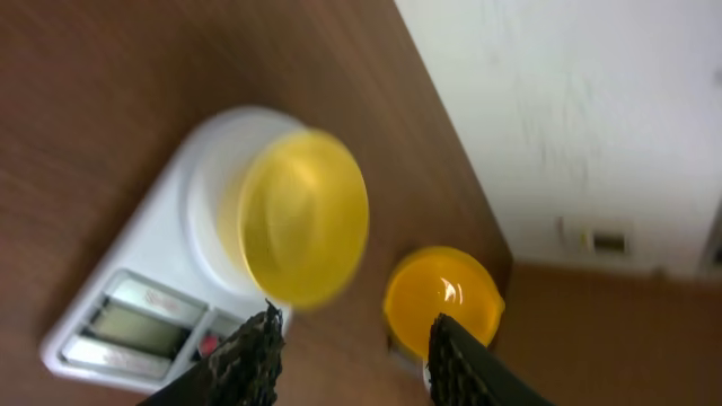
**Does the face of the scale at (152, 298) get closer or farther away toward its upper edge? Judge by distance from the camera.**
closer

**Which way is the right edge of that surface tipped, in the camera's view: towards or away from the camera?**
away

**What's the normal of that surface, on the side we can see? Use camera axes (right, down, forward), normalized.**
[0.75, 0.12, -0.65]

